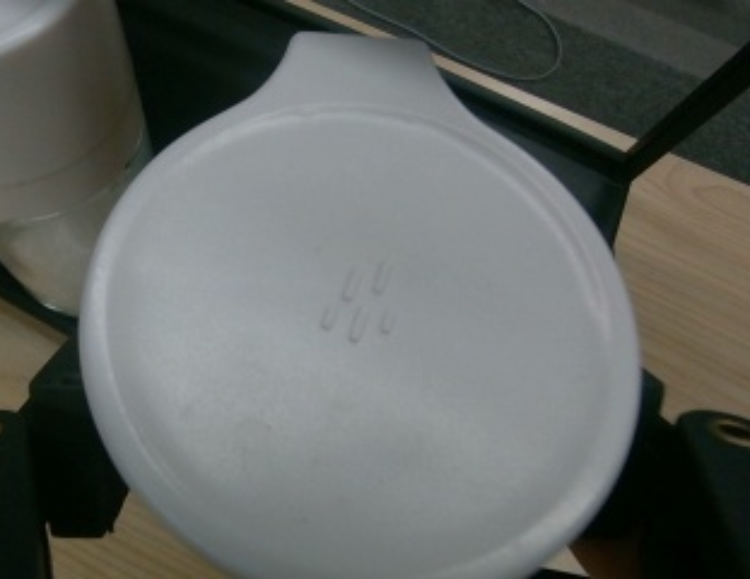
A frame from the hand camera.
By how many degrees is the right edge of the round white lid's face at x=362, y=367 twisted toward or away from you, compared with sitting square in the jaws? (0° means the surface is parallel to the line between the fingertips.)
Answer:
0 degrees
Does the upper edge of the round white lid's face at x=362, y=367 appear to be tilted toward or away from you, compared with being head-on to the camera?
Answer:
away
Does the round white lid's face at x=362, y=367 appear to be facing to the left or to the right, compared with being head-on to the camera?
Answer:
right
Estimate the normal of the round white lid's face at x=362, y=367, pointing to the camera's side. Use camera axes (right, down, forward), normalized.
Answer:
x=0.18, y=-0.37, z=-0.91
